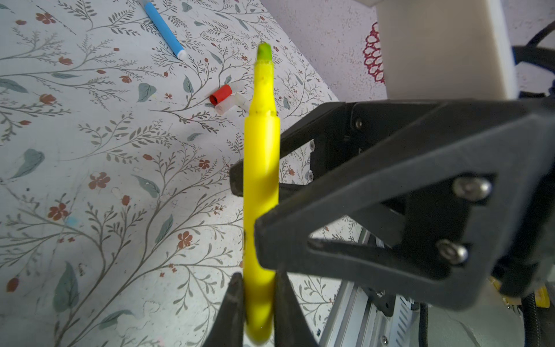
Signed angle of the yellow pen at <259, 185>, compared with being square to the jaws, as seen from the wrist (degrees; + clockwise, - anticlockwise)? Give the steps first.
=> Ends: upper <266, 42>; lower <250, 343>
Axis, lower to upper (right, down, forward): [0.07, -0.99, -0.09]
Fingers: [-0.08, -0.46, 0.89]
Result: 4
